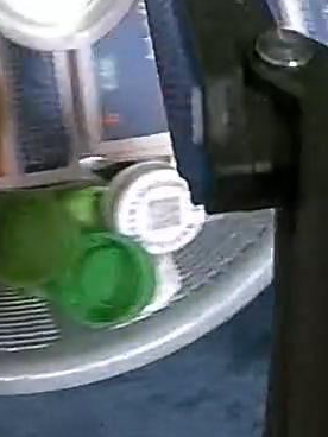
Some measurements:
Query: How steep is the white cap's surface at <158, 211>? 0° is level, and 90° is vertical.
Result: 15 degrees
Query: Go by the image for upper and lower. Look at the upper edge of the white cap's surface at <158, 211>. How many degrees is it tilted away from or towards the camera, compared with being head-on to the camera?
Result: 22 degrees towards
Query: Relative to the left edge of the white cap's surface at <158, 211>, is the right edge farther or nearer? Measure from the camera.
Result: farther
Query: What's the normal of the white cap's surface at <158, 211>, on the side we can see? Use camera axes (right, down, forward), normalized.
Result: x=0.37, y=0.36, z=-0.86
